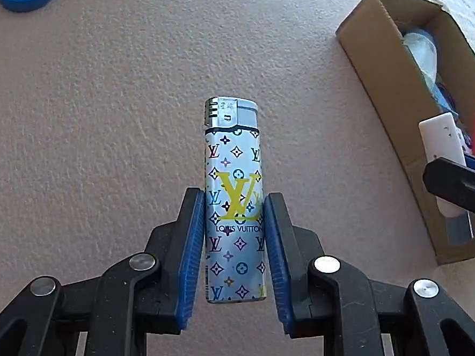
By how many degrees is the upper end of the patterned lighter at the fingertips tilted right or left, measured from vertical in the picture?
0 degrees

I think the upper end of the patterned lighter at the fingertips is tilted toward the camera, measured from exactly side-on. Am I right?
no

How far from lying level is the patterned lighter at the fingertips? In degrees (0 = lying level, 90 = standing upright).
0 degrees

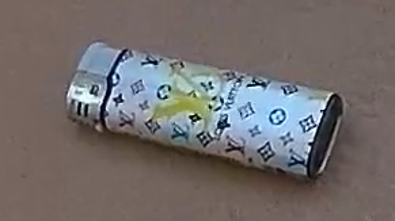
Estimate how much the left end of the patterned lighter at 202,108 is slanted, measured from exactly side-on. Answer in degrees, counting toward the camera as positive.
-32

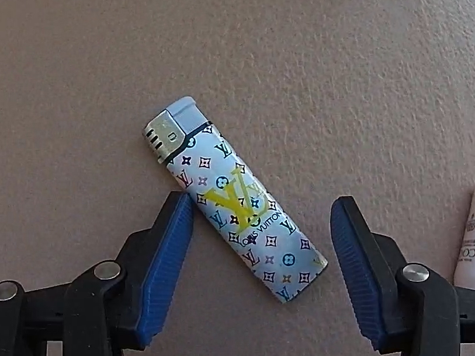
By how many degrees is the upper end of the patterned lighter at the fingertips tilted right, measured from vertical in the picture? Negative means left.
-39

